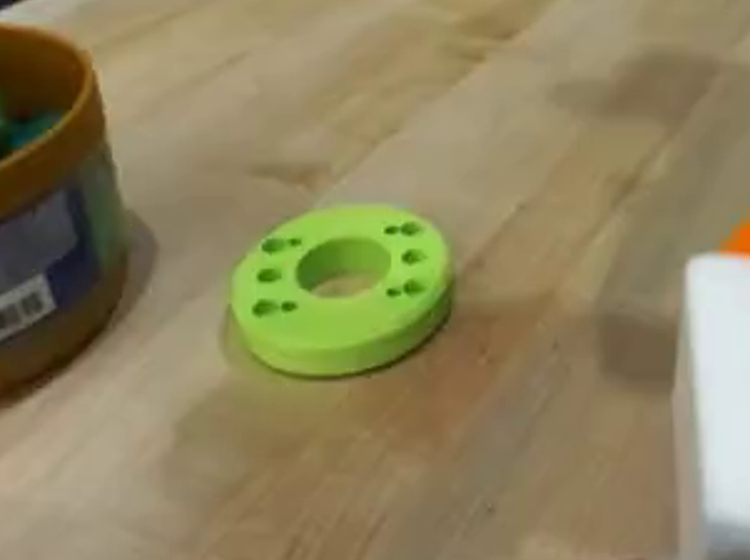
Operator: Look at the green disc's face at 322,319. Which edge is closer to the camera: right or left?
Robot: right
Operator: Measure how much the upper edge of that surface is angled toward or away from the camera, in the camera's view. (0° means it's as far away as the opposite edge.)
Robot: away by 46°
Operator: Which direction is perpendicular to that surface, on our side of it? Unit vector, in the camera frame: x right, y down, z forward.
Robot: [-0.12, -0.73, -0.67]
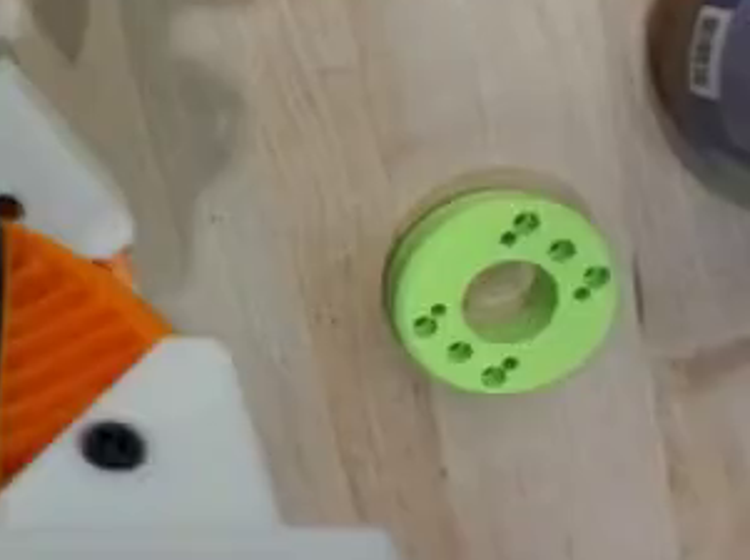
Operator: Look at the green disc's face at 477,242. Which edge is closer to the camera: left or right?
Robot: left
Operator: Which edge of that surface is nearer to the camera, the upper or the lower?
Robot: upper
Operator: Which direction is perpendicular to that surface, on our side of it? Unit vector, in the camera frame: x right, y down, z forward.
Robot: [0.30, 0.35, -0.89]
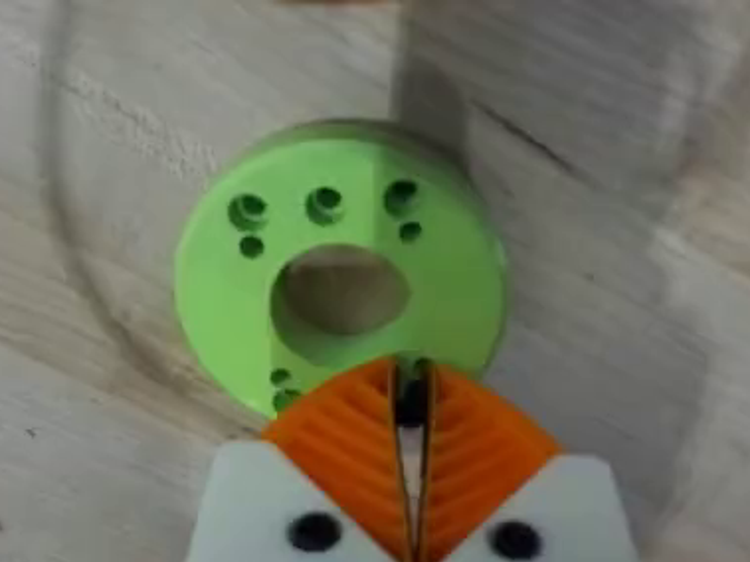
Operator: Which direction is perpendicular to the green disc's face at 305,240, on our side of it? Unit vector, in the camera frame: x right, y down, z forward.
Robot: [-0.05, 0.43, -0.90]
